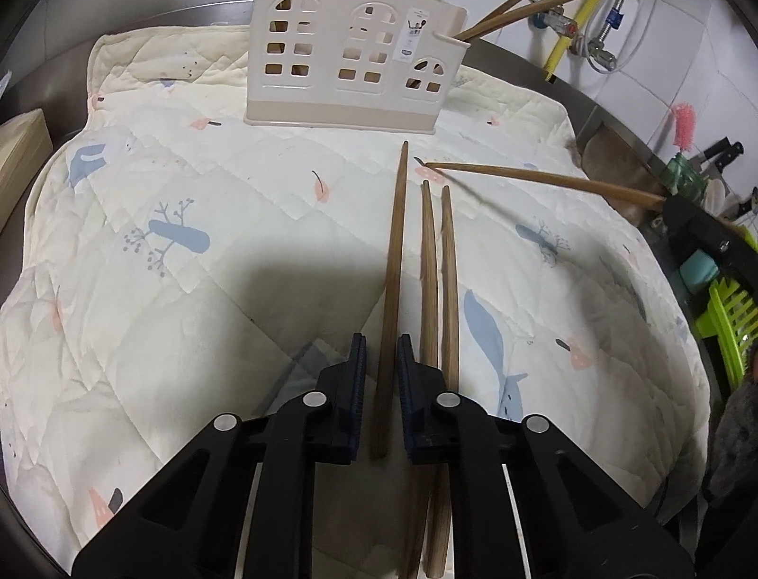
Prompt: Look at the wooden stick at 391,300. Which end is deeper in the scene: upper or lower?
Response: Upper

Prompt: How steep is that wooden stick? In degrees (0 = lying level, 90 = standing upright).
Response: 1 degree

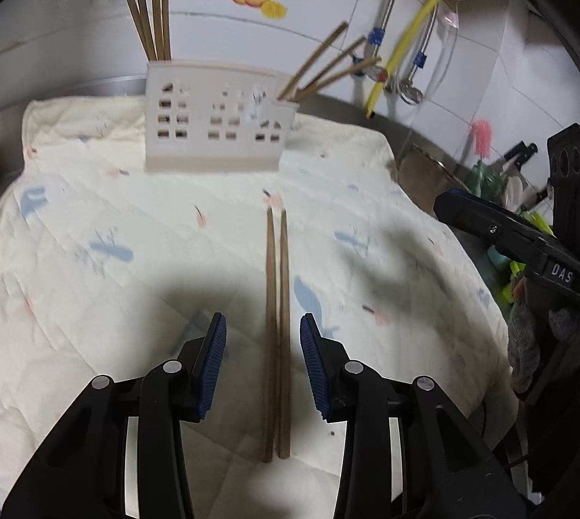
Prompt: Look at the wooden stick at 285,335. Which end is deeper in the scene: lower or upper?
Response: Upper

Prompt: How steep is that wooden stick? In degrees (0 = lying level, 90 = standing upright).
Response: 0 degrees

